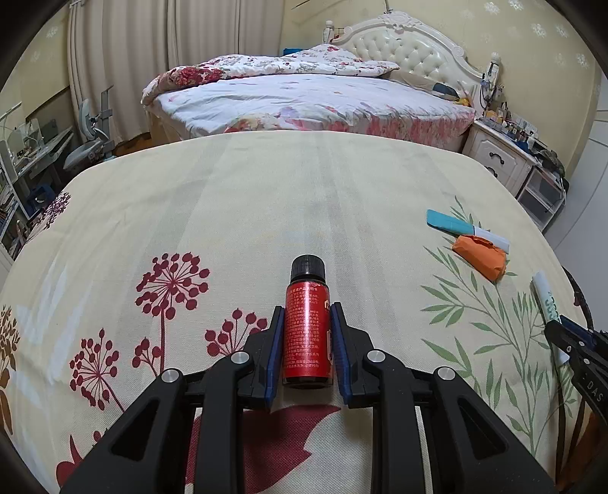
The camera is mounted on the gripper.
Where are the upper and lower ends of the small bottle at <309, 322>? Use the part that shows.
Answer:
<308, 255> and <309, 388>
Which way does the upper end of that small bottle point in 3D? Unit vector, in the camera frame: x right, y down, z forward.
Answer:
(0.01, -0.72, 0.70)
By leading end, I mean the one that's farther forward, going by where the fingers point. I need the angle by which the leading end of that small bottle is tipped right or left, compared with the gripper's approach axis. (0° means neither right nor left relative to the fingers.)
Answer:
0 degrees
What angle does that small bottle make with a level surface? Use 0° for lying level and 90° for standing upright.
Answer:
2 degrees
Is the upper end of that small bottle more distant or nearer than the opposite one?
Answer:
More distant
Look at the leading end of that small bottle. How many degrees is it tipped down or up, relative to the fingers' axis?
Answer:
Up by 32 degrees
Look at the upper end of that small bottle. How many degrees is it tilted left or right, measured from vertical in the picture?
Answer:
0 degrees
